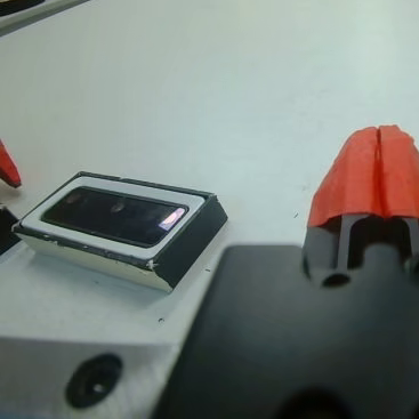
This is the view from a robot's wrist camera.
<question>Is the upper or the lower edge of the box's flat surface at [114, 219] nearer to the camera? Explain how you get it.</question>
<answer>Normal (right, down, forward): (-0.38, -0.69, -0.62)
Result: The lower edge.</answer>
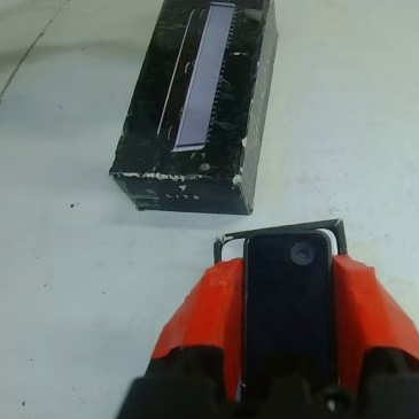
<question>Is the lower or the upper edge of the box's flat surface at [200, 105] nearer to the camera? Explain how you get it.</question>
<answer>Normal (right, down, forward): (-0.27, -0.52, -0.81)
Result: The lower edge.</answer>
